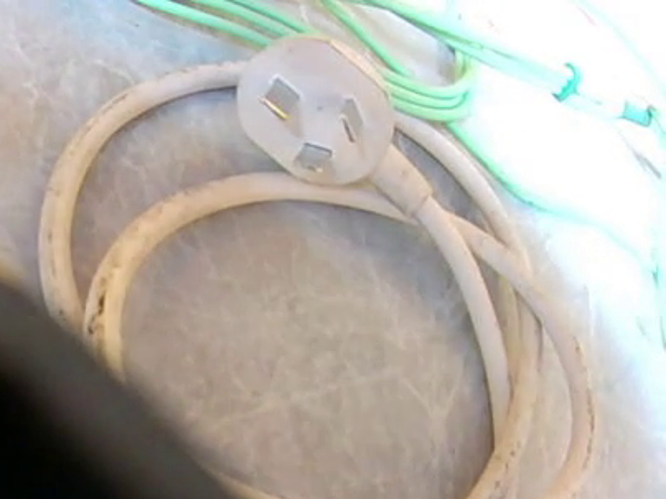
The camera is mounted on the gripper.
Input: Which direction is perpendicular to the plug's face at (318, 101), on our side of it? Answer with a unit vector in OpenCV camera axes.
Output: [-0.12, 0.22, -0.97]
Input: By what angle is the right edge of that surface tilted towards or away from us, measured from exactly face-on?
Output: 7° towards us.
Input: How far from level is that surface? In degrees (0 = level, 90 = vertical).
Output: 44°.
